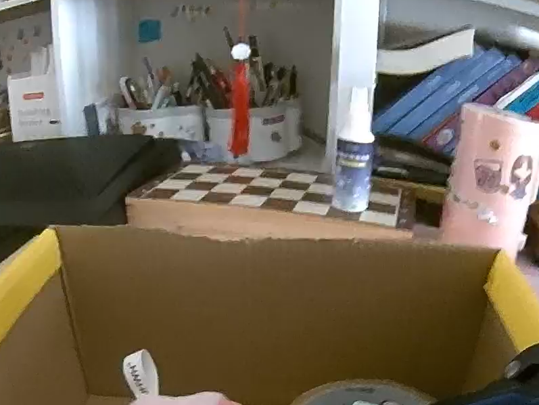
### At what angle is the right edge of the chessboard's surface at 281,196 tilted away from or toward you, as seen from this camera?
5 deg away

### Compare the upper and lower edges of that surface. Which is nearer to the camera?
lower

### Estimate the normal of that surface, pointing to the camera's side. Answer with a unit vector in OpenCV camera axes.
(0.02, -0.93, -0.36)

